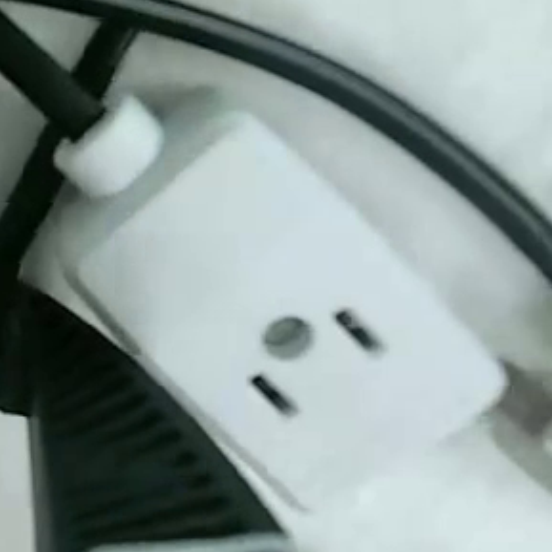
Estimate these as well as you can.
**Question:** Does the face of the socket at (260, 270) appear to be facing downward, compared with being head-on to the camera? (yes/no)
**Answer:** Yes.

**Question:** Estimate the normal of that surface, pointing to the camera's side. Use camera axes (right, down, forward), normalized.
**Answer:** (0.26, 0.42, -0.87)

